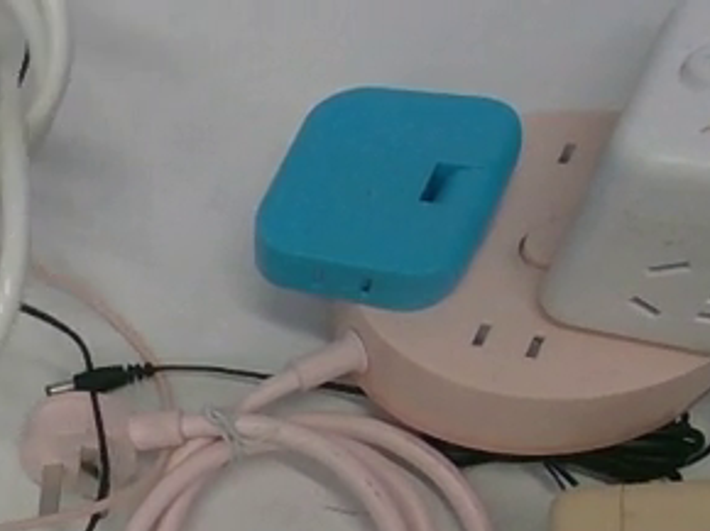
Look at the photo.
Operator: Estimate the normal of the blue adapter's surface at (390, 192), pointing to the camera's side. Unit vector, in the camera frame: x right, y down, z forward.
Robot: x=0.07, y=-0.56, z=-0.83
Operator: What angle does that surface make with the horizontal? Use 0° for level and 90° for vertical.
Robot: 6°
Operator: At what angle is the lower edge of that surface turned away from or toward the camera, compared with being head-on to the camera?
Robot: 37° toward
